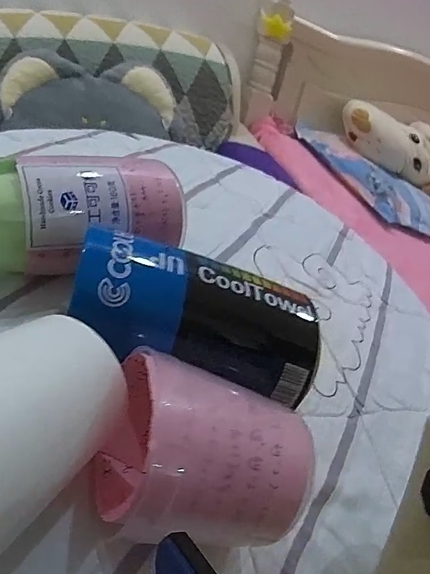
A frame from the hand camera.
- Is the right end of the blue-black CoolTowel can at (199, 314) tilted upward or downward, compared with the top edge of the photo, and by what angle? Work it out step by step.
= Ends: right (319, 364); left (74, 273)
Result: Down by 20 deg
